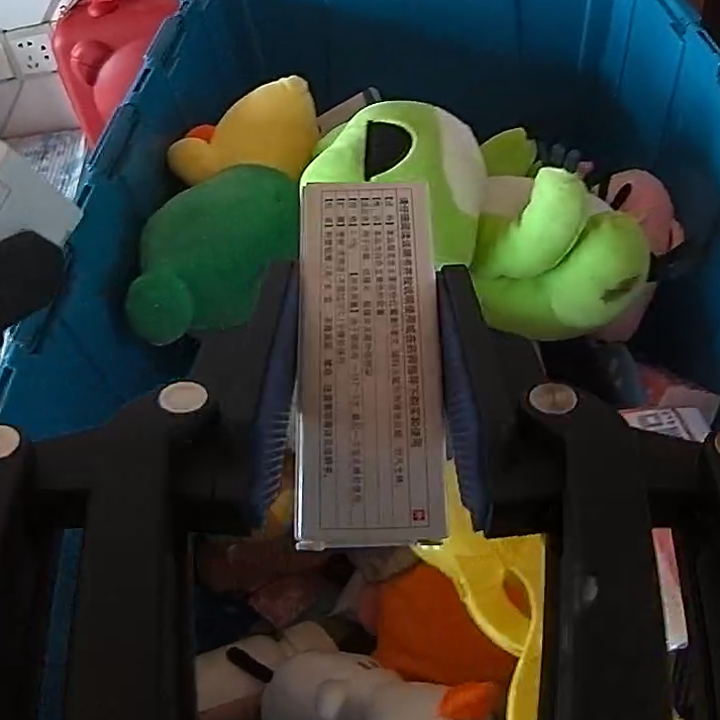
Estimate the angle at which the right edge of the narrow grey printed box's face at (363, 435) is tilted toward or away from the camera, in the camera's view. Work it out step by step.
Normal (right, down, forward): x=-0.07, y=-0.28, z=-0.96
Result: Toward by 4 degrees
